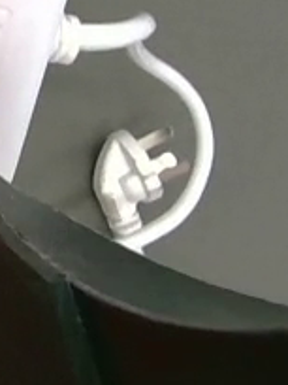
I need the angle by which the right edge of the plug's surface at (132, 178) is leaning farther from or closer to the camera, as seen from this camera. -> 47° farther from the camera
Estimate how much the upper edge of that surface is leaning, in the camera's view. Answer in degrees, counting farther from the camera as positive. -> -1
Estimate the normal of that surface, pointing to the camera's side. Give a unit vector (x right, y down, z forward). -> (0.74, 0.03, -0.68)
